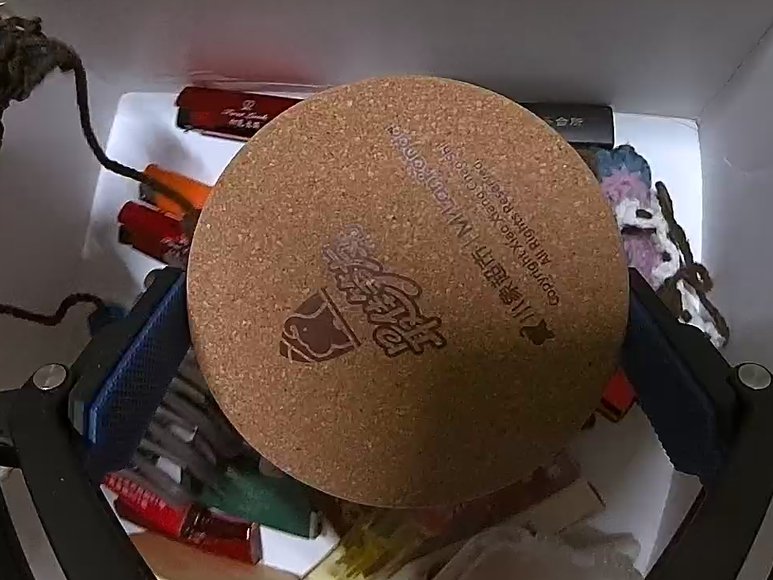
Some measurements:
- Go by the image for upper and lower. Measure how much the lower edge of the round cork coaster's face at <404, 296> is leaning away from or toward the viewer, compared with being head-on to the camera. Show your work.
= Normal (right, down, forward): (-0.09, 0.04, -1.00)
Result: Away by 3°
